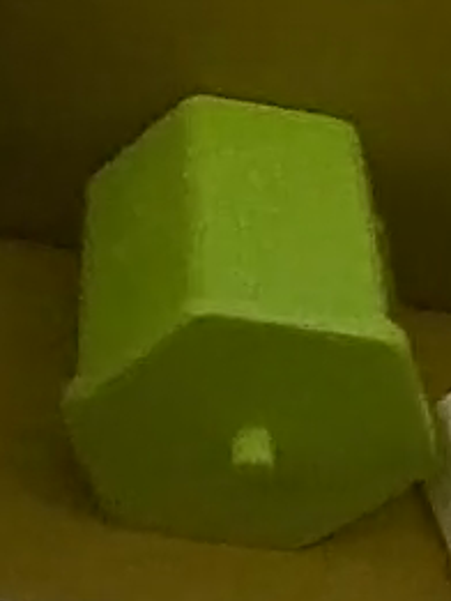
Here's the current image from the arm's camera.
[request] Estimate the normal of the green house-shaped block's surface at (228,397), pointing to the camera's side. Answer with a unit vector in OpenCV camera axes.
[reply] (0.05, 0.71, -0.70)
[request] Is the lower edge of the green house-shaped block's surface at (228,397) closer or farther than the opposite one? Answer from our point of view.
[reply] Farther.
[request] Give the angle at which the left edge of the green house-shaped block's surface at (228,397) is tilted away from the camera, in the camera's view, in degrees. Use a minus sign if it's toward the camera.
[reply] -4
